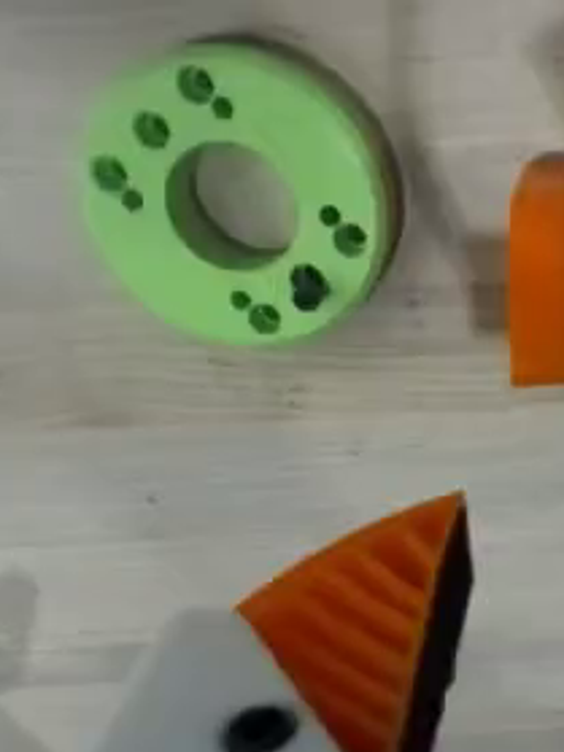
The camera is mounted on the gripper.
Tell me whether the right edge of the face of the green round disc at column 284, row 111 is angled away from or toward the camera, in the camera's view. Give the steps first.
Normal (right, down, forward): [-0.29, 0.36, -0.89]
Result: Toward the camera
